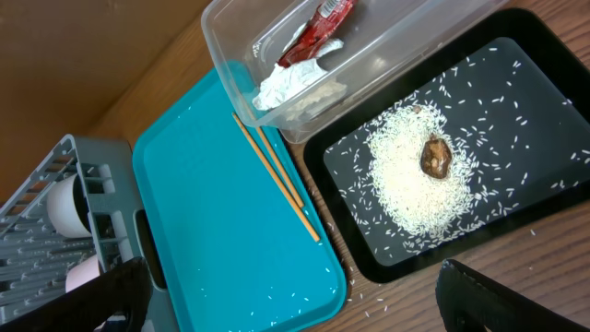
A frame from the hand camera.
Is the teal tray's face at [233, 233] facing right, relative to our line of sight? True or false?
false
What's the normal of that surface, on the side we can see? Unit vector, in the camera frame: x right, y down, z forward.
(-0.46, -0.09, -0.88)
